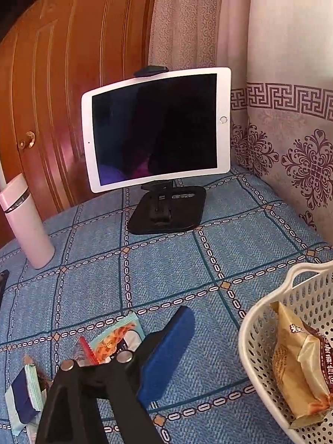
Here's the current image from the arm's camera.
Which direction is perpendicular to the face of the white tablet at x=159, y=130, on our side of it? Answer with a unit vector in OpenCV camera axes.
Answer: [-0.13, 0.43, -0.90]
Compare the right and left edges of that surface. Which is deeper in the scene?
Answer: Left.
